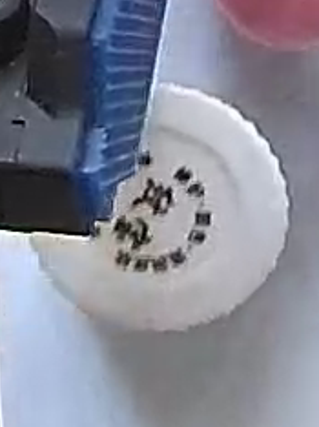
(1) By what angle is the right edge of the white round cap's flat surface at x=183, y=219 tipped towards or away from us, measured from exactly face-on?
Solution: Towards by 1°.
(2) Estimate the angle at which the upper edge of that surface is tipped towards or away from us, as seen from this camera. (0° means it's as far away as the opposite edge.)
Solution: Towards by 2°.
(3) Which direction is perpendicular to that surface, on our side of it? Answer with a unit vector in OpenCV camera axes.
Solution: [-0.04, 0.03, -1.00]
